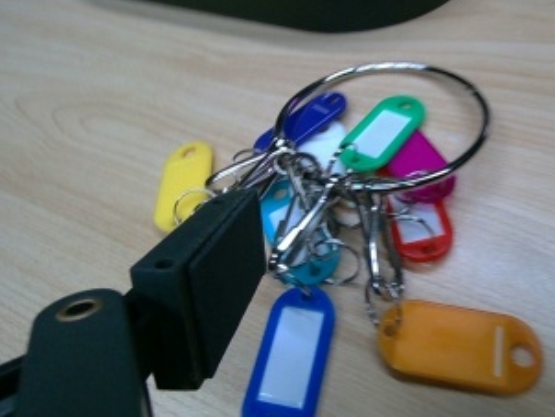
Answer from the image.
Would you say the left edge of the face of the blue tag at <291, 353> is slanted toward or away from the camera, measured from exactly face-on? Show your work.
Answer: Normal (right, down, forward): (-0.31, -0.50, -0.81)
Result: away
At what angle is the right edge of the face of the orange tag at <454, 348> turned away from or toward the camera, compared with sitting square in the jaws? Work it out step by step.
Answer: Normal (right, down, forward): (-0.29, -0.47, -0.84)
Line between the fingertips: (0.97, 0.01, -0.25)
Result: 4° toward
